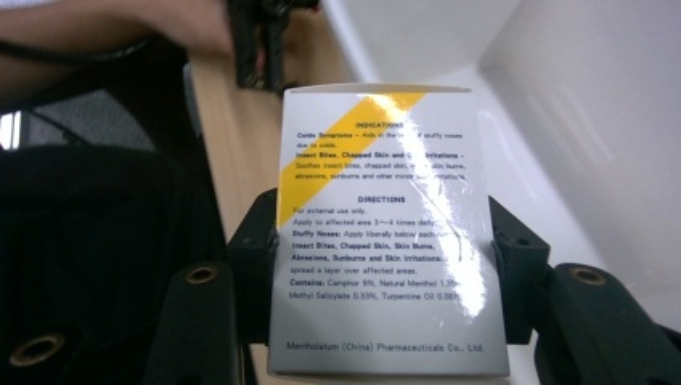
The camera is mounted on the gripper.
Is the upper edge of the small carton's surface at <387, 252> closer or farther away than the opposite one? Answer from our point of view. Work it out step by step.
Normal (right, down, forward): x=-0.01, y=-0.31, z=-0.95
Result: farther away

